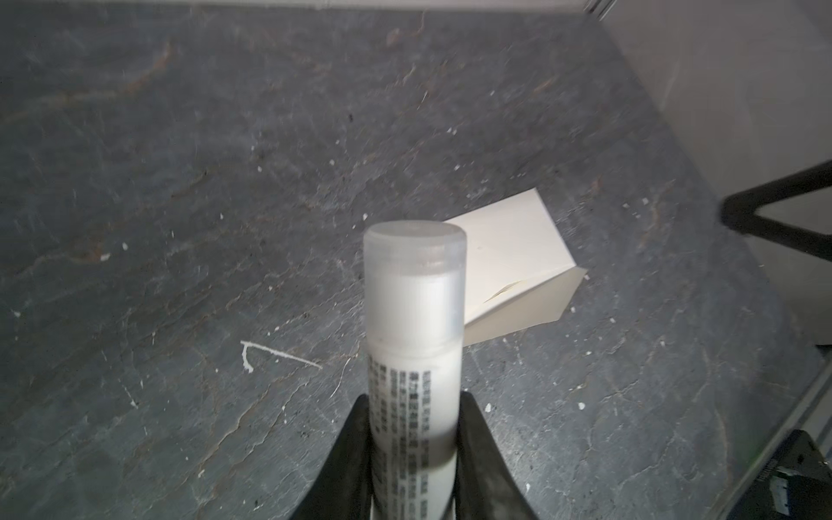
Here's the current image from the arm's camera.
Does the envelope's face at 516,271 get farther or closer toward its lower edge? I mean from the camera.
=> closer
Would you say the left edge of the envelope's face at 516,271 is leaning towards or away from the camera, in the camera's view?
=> towards
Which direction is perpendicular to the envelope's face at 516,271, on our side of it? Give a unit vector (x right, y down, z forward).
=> [0.29, -0.30, -0.91]
